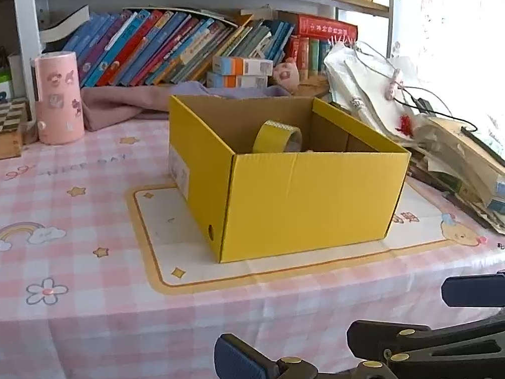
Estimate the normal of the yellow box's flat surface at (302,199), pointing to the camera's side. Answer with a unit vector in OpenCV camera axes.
(0.41, 0.48, -0.77)
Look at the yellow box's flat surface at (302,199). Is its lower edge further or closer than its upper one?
Further.
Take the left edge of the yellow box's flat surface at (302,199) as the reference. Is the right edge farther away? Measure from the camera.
Yes.
